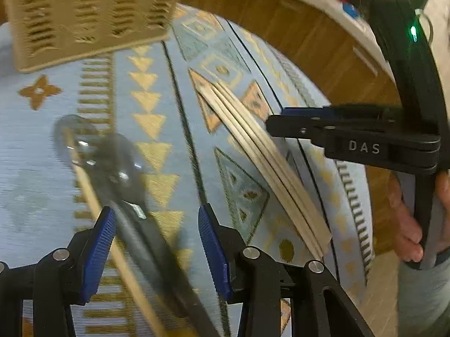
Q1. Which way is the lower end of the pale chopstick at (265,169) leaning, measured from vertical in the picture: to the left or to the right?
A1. to the right

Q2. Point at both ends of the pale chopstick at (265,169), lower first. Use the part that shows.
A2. (319,258) and (201,86)

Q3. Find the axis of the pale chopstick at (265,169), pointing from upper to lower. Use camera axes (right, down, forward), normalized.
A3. [0.57, 0.81, -0.13]

